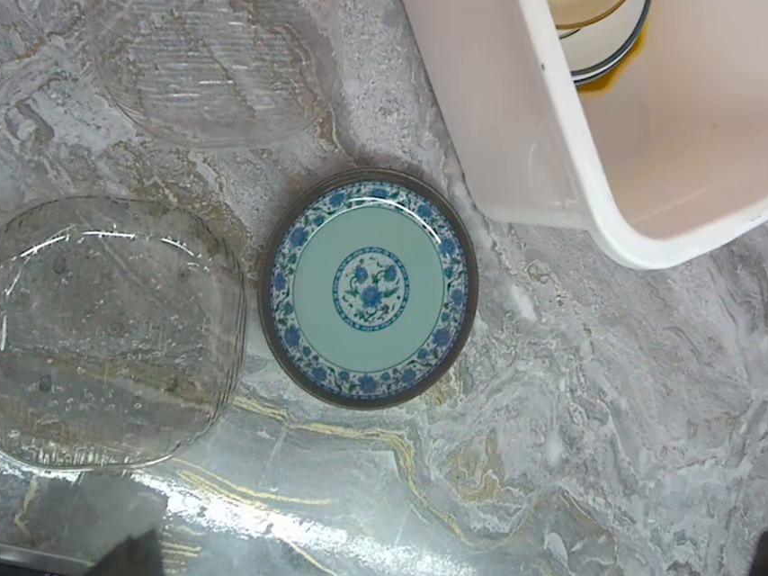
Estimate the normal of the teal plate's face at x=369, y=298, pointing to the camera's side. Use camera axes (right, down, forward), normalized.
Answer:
[0.28, 0.06, -0.96]
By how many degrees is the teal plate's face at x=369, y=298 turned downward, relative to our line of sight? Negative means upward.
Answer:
5
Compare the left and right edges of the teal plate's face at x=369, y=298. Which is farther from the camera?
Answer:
right
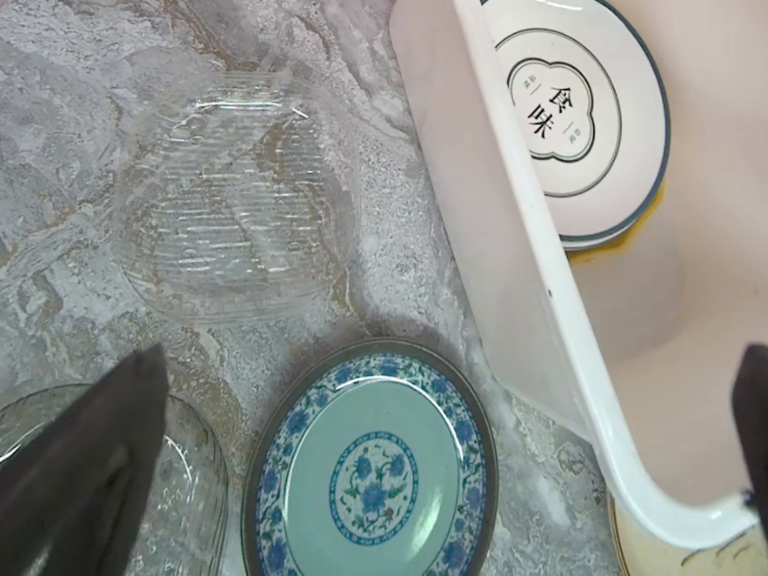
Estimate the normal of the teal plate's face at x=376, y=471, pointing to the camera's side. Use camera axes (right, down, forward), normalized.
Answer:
[0.22, 0.02, -0.98]
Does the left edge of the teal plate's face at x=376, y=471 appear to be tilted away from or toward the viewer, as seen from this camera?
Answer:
toward
